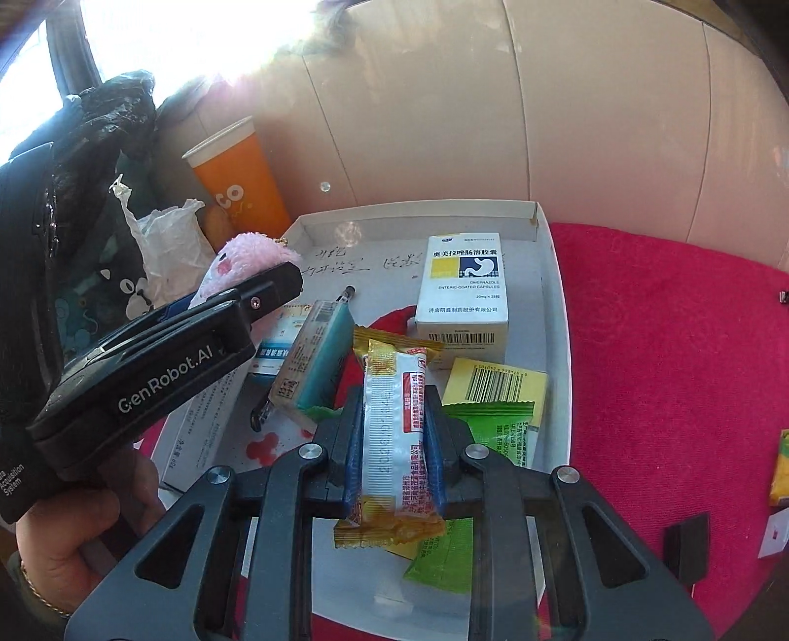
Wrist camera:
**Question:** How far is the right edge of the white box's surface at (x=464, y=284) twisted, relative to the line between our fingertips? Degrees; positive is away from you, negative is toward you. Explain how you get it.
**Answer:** Normal (right, down, forward): [-0.24, -0.61, -0.75]
Line between the fingertips: [1.00, 0.00, 0.02]
Result: -15

